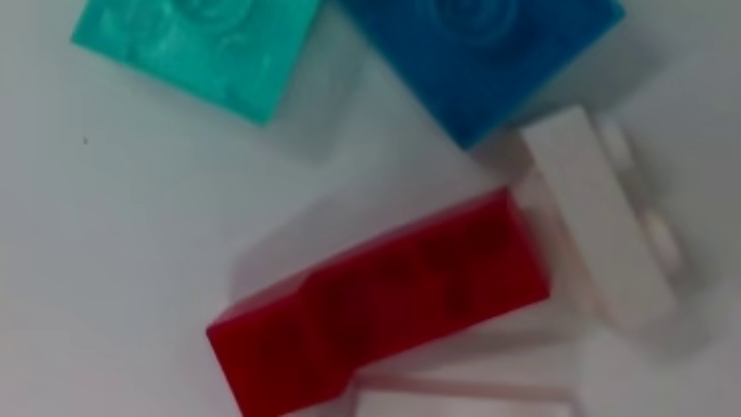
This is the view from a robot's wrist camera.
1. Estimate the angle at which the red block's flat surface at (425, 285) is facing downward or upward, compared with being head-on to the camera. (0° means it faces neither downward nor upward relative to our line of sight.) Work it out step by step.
Normal (right, down, forward): (0.04, 0.13, -0.99)
Result: downward by 11°
